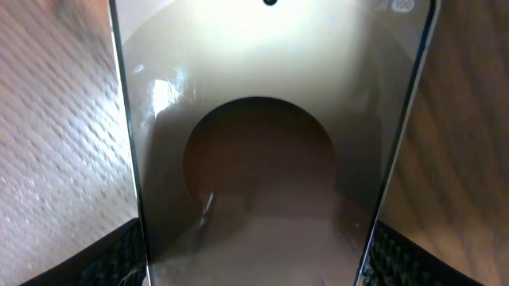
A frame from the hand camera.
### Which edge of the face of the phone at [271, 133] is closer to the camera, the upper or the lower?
upper

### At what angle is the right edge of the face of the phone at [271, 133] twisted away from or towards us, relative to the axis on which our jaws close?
1° towards

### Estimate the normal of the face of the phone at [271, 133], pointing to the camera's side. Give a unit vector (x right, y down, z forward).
(-0.02, 0.32, -0.95)

